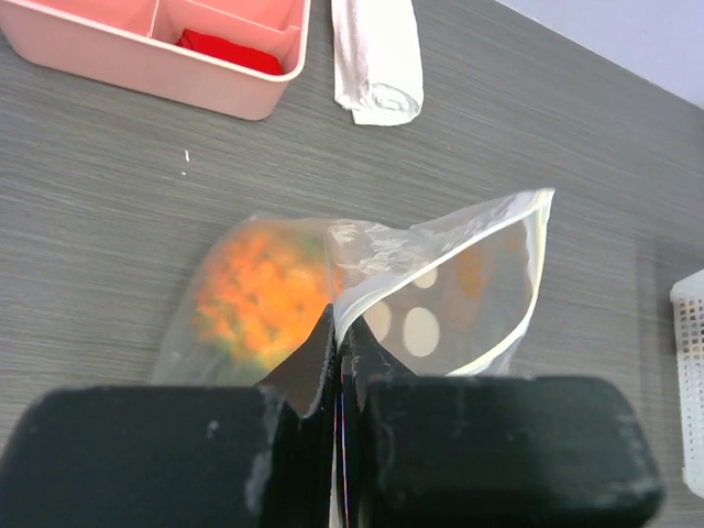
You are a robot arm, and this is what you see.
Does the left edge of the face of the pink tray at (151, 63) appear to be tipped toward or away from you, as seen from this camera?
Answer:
Away from me.
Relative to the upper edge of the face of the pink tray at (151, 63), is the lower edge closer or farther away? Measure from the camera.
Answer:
Farther away.
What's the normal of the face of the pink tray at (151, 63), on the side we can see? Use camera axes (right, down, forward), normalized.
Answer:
(-0.10, 0.98, -0.18)
